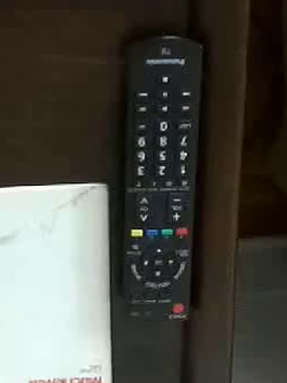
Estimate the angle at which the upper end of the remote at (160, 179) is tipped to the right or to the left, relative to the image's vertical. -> to the right by 1 deg
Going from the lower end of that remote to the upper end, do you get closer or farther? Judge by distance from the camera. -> closer
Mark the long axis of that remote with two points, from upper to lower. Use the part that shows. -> (163, 36) and (157, 319)
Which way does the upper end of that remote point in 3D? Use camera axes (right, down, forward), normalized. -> (0.01, -0.95, -0.30)
